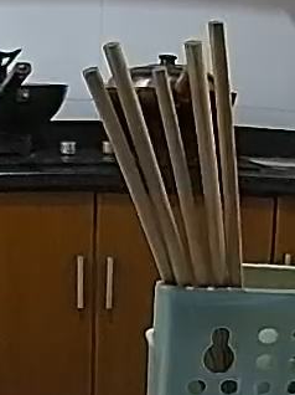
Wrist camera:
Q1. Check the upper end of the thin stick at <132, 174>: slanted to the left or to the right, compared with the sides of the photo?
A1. To the left

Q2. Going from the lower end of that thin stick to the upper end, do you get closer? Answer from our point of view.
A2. Yep

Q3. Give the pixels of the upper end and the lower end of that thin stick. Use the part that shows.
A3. <89, 67> and <172, 283>

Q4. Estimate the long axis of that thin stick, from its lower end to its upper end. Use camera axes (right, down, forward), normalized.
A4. (-0.31, -0.86, -0.41)

